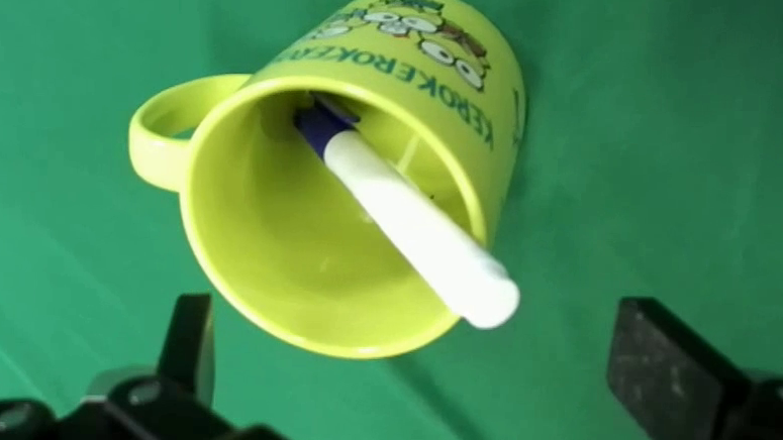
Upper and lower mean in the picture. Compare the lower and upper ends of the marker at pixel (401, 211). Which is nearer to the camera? Lower.
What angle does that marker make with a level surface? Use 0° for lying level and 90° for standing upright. 51 degrees.
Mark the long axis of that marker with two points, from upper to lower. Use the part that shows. (302, 104) and (504, 322)
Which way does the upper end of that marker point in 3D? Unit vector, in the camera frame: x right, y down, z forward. [-0.40, -0.46, 0.79]
